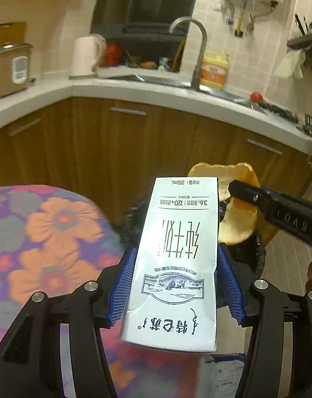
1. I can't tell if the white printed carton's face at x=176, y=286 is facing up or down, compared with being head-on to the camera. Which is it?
Up
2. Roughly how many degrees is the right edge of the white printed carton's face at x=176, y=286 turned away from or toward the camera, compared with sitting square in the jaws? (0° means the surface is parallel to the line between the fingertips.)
Toward the camera by 6°
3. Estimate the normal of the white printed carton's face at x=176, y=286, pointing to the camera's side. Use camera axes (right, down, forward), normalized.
[-0.17, -0.73, -0.66]
